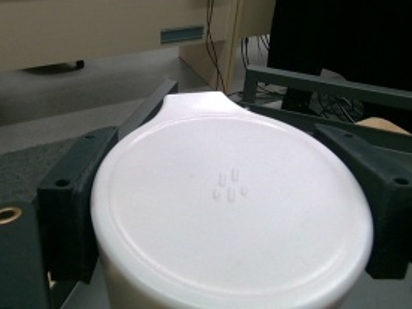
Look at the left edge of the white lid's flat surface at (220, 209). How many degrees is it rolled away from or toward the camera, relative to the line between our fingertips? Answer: 2 deg toward
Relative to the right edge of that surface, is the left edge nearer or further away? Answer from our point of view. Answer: Nearer
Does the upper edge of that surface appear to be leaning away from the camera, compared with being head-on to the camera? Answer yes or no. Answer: Yes
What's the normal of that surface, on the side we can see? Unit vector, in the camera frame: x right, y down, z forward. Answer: (0.08, -0.73, -0.68)
